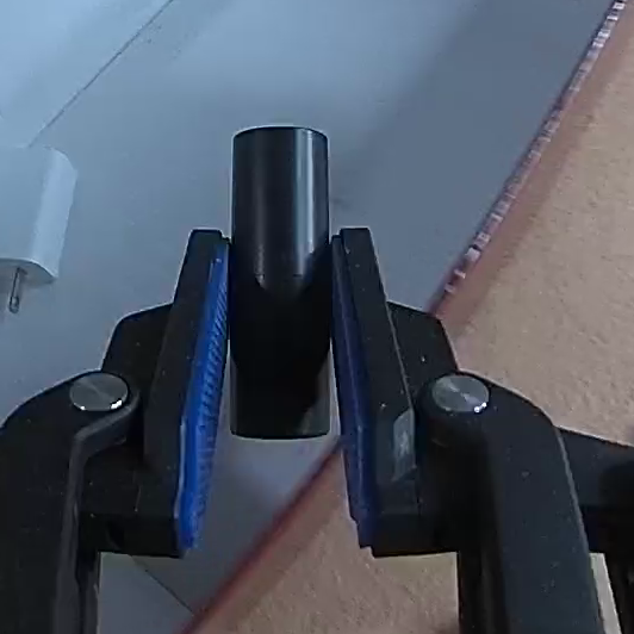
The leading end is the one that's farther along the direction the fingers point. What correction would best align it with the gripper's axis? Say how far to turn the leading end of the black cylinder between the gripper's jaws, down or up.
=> turn it 60° down
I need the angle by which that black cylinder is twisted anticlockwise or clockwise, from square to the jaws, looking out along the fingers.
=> 3° anticlockwise
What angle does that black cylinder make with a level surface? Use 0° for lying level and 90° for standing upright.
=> 20°
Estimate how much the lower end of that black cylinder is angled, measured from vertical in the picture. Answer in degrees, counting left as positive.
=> -2
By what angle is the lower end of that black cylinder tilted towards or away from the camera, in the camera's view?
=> 2° away from the camera
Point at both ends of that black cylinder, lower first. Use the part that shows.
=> x=286, y=439 and x=274, y=127
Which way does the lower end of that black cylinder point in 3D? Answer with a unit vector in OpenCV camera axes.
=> [0.04, 1.00, 0.08]
